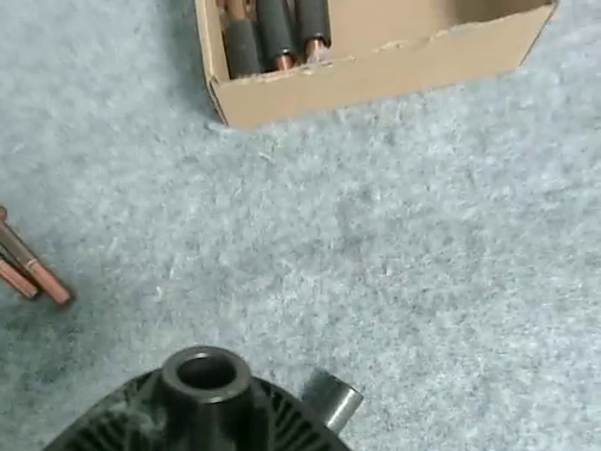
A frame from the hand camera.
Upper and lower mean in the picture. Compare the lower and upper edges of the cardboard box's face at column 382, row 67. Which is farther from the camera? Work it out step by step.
Normal (right, down, forward): (0.17, 0.92, -0.35)
Result: lower
